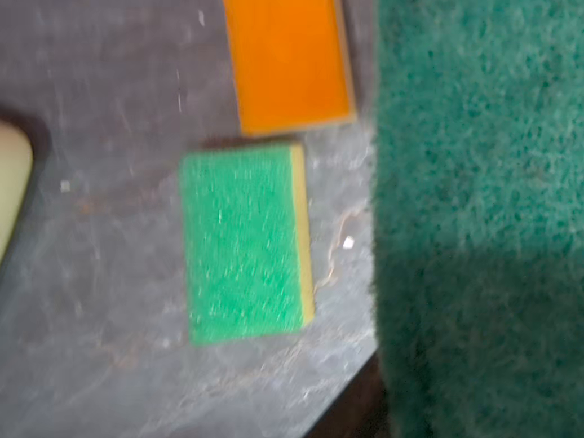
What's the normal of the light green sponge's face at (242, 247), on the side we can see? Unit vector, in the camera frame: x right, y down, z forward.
x=-0.44, y=0.14, z=-0.89
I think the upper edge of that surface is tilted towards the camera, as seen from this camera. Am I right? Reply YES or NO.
YES
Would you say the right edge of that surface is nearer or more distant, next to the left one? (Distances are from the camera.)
nearer
